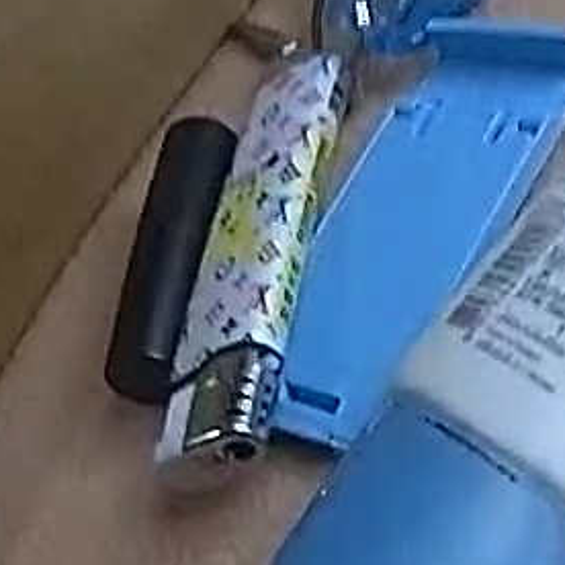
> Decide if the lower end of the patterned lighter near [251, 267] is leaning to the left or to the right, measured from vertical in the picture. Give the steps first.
Ends: lower [203, 488]; upper [316, 49]
Result: Left
